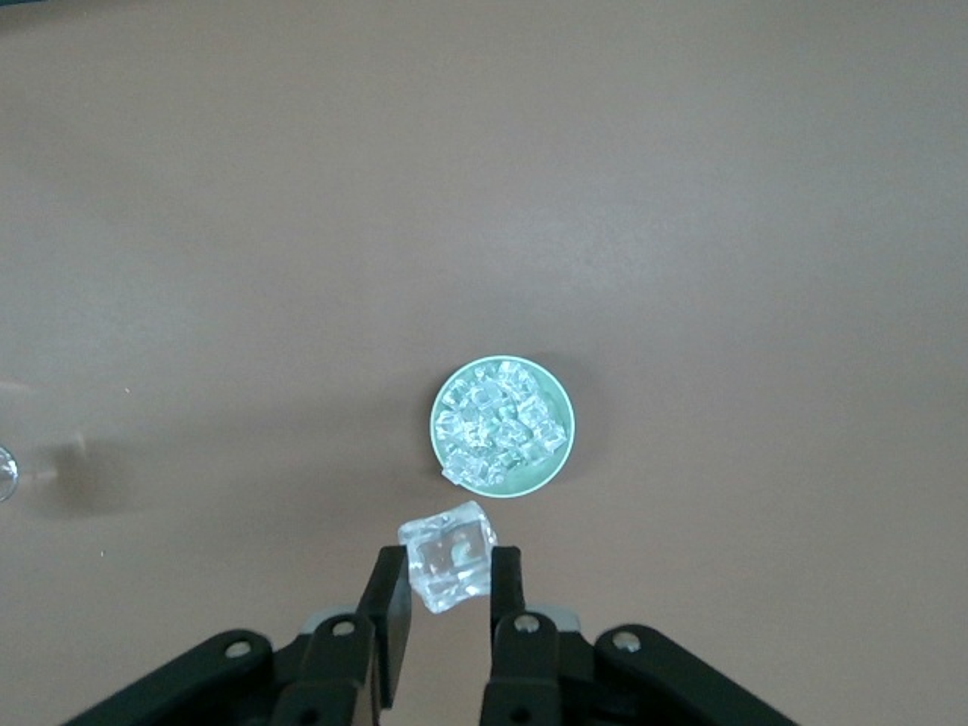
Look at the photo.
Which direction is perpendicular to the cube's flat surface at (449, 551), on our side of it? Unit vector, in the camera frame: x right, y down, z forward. [0.03, -0.14, -0.99]
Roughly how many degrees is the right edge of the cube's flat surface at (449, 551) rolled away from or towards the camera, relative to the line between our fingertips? 2 deg away from the camera
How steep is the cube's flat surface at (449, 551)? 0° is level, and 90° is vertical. 14 deg
